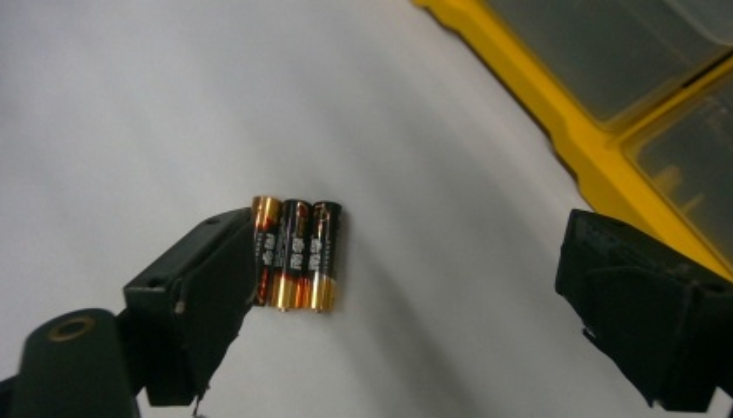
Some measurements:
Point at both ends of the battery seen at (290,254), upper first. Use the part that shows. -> (299,200) and (282,310)
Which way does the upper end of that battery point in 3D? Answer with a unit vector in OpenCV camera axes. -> [0.10, -0.96, 0.26]
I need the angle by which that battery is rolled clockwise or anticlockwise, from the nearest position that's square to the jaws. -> clockwise by 7°
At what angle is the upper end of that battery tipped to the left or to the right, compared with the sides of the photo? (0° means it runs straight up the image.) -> right by 9°
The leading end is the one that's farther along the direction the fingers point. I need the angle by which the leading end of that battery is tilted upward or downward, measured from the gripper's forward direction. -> up by 57°
